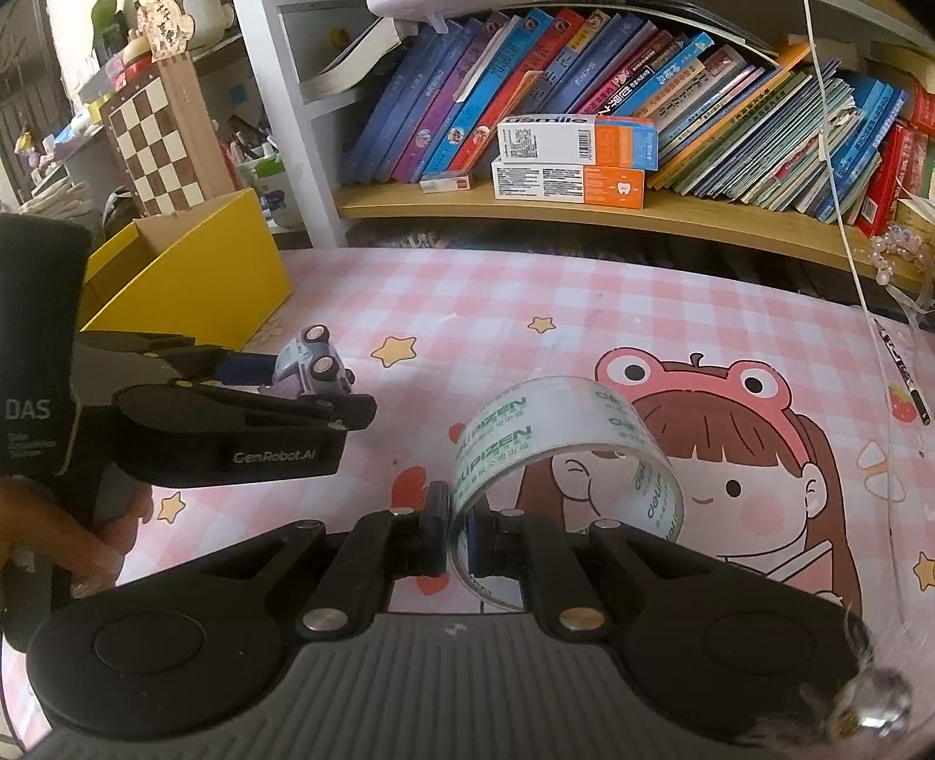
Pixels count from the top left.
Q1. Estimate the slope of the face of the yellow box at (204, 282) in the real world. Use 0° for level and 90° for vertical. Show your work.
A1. Normal (right, down, forward): [0.94, 0.13, -0.31]
Up: [-0.14, -0.71, -0.69]
Result: 90°.

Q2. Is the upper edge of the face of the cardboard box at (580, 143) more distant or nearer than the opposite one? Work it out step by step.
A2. Normal (right, down, forward): [-0.31, 0.68, -0.67]
Result: Nearer.

